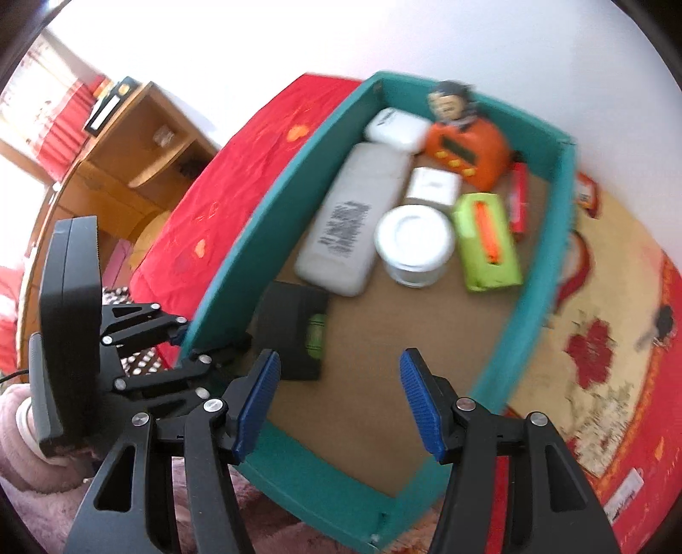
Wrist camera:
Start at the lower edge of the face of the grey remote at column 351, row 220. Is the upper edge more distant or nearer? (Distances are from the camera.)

More distant.

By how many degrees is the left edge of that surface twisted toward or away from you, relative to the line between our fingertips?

Away by 15°.

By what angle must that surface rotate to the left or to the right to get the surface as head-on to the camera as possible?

Turn it right by 14°.

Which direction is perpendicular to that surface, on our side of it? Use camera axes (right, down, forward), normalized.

x=-0.25, y=-0.28, z=-0.93

